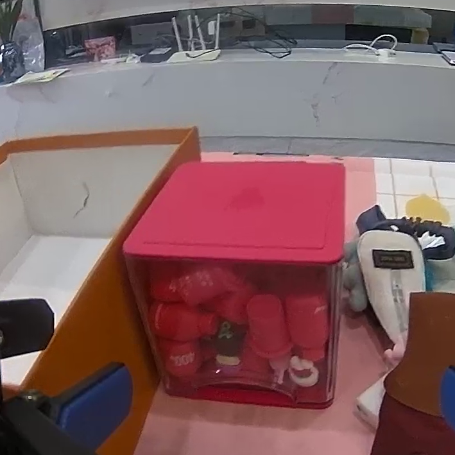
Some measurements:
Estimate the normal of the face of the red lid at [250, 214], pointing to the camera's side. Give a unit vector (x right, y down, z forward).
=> [-0.09, -0.85, -0.52]
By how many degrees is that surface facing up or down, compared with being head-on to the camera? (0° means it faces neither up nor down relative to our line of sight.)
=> 60° up
